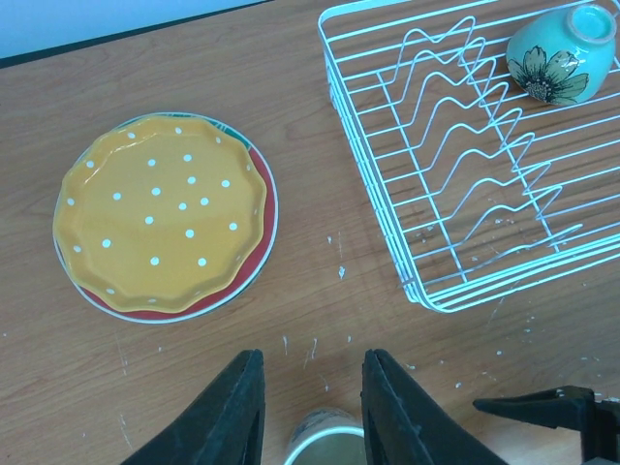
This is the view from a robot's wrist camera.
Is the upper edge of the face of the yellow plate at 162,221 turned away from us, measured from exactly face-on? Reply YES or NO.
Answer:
YES
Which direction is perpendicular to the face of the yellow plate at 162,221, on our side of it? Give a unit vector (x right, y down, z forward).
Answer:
(0.04, -0.26, -0.96)
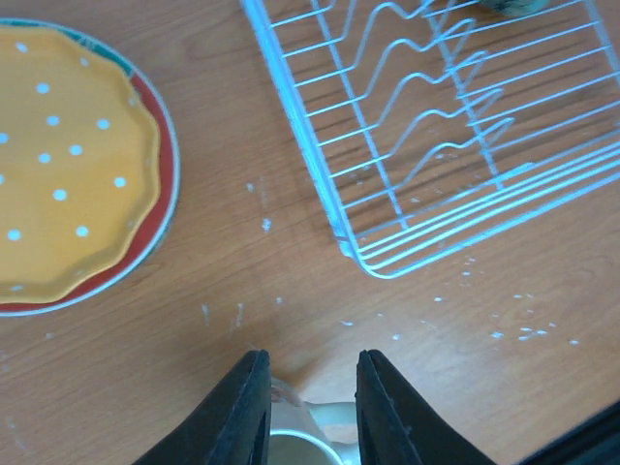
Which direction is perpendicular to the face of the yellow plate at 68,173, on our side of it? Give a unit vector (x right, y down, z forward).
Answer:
(0.17, -0.07, -0.98)
